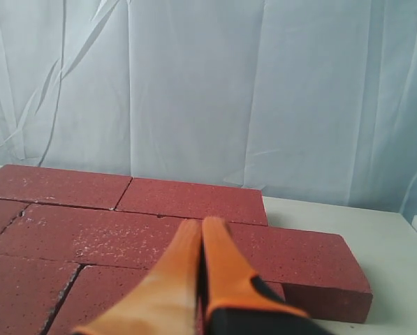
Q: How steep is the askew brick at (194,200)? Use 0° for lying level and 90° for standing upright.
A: 0°
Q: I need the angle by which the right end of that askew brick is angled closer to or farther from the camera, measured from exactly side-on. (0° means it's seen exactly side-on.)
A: 2° closer to the camera
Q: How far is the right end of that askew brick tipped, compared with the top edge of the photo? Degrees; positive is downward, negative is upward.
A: 6
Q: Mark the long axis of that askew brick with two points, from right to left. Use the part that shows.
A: (268,208) and (119,192)
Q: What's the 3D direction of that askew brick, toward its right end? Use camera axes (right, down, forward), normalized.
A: (0.99, 0.10, 0.00)
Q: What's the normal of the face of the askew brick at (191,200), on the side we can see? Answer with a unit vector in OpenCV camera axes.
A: (0.09, -0.91, -0.41)
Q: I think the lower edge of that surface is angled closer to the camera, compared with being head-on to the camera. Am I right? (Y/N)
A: Y
